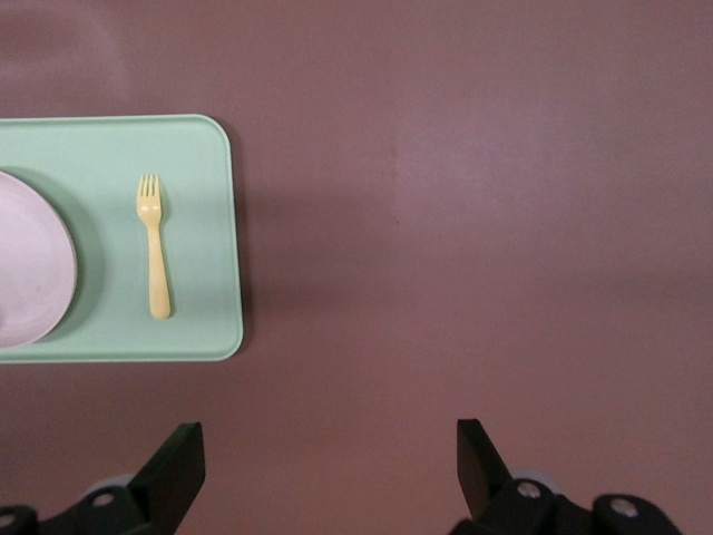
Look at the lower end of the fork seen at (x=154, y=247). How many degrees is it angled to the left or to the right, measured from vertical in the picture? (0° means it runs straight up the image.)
to the right by 6 degrees
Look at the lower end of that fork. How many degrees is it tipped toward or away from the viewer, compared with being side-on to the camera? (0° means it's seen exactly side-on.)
away from the viewer by 8 degrees
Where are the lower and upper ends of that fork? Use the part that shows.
(x=162, y=319) and (x=146, y=174)
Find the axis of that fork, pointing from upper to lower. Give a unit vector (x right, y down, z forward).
x=0.01, y=0.98, z=0.20
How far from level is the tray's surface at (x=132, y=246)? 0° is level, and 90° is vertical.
0 degrees
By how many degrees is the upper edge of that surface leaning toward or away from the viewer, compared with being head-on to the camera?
toward the viewer by 10 degrees
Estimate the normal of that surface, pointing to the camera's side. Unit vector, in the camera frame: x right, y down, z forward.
x=-0.02, y=0.19, z=-0.98
